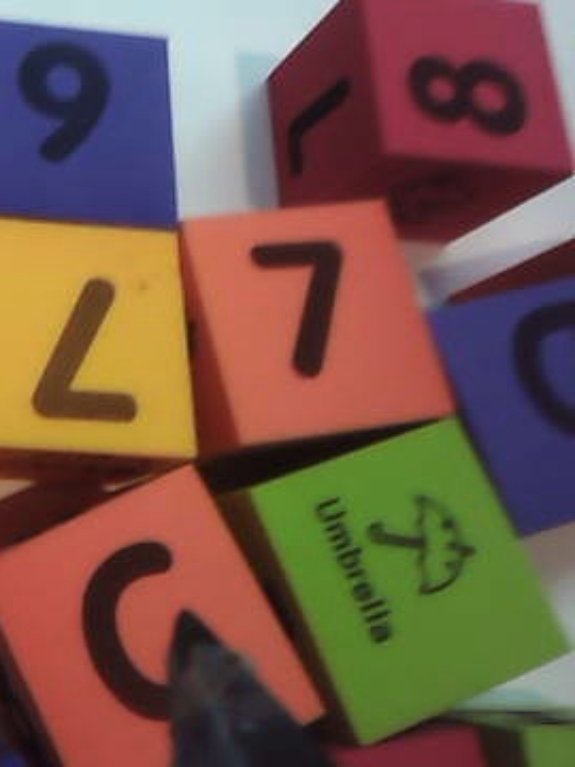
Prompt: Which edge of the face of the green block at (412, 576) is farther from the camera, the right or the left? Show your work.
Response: Normal (right, down, forward): (0.47, -0.25, -0.85)
Result: right

